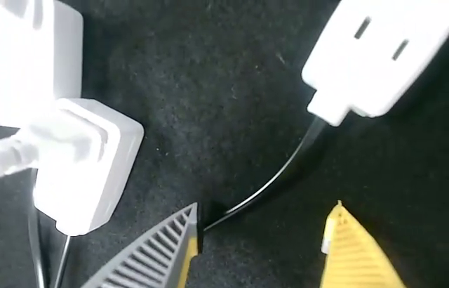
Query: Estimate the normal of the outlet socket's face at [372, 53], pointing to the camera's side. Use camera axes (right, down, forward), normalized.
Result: [-0.33, 0.11, -0.94]
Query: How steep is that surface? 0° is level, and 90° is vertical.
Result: 6°.
